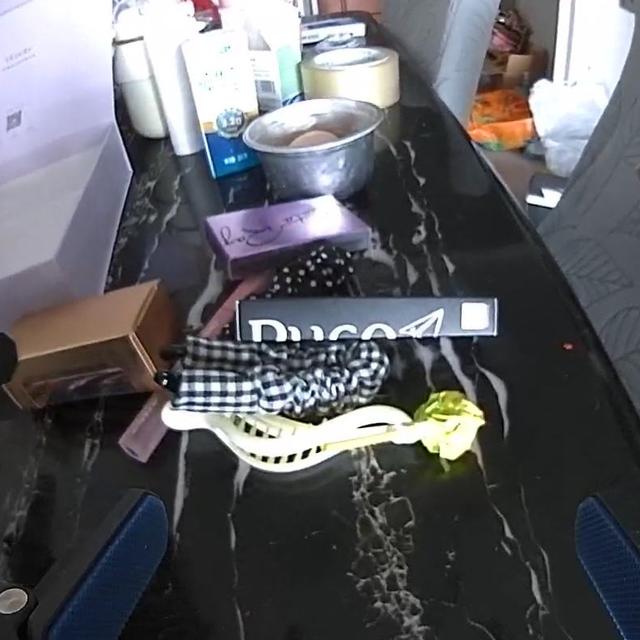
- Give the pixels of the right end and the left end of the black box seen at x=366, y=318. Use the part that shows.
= x=498, y=317 and x=235, y=321
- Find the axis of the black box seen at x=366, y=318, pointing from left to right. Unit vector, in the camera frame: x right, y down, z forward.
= x=1.00, y=-0.02, z=0.05
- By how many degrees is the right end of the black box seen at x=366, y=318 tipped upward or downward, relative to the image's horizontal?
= Upward by 1 deg.
